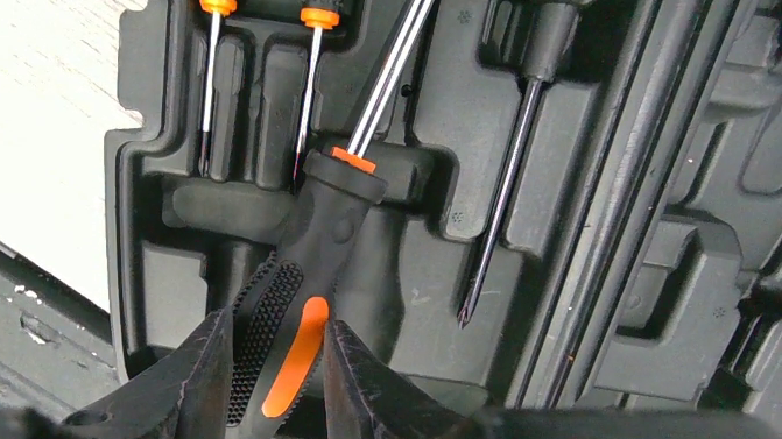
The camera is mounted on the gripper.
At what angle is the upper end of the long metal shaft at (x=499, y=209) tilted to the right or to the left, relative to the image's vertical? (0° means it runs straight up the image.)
16° to the right.
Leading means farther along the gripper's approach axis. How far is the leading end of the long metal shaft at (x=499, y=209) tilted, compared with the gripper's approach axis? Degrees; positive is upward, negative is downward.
65
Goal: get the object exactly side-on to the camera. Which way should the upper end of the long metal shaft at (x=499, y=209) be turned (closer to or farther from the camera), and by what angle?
Turn it 16° farther from the camera.
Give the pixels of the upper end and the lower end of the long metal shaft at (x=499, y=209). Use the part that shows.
(x=537, y=79) and (x=463, y=328)
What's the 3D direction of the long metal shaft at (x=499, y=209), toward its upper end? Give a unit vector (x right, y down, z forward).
[0.18, -0.93, -0.32]
